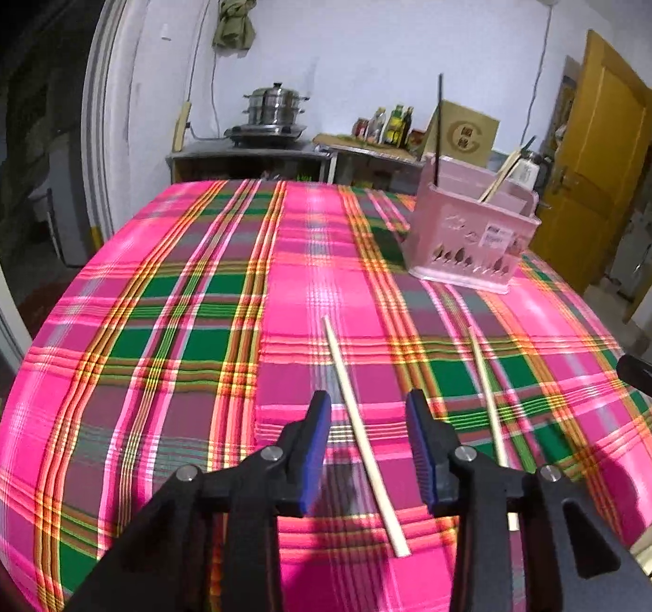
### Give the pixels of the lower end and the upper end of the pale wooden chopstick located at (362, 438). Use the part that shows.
(403, 557) and (325, 316)

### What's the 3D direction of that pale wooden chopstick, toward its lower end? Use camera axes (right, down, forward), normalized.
(0.18, 0.63, -0.75)

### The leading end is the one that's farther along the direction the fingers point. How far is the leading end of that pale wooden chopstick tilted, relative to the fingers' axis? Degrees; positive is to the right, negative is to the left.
-19

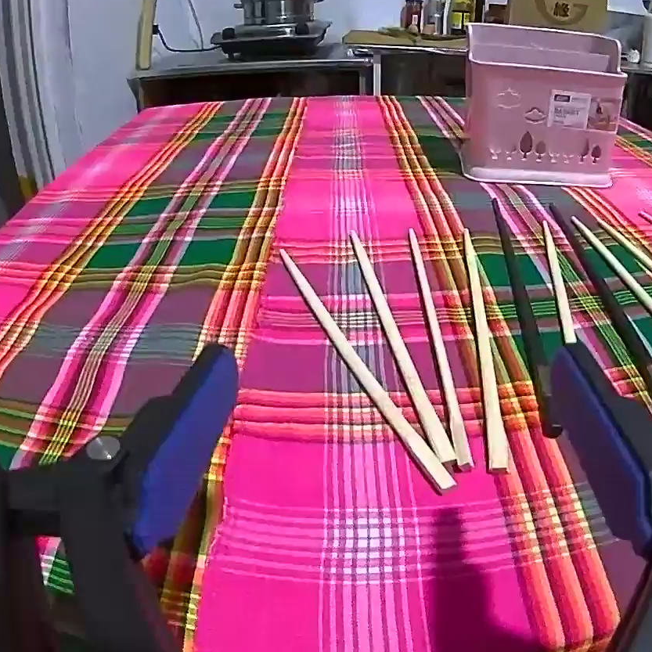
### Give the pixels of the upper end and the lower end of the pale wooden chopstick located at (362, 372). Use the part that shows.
(280, 251) and (449, 489)

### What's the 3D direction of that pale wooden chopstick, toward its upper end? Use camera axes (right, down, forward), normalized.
(-0.37, -0.56, 0.74)

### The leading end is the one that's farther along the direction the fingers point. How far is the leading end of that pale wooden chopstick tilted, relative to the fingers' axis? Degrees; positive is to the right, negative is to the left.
-28

